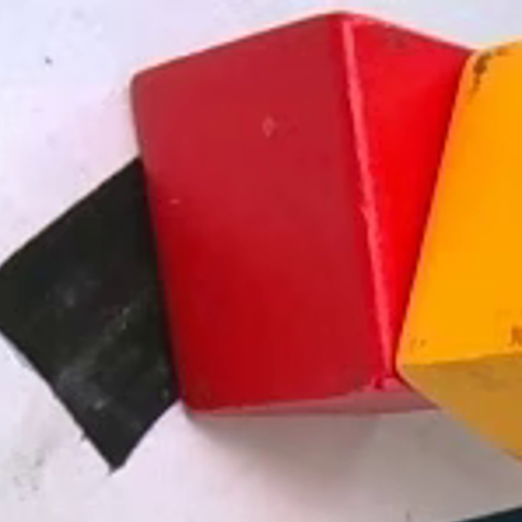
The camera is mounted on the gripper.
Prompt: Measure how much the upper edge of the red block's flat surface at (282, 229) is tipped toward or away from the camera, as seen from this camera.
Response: 3 degrees away from the camera

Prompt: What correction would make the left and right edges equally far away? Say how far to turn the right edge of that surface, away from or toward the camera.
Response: turn it 50 degrees away from the camera

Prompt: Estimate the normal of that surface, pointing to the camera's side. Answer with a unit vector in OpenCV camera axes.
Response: [-0.78, -0.02, -0.63]

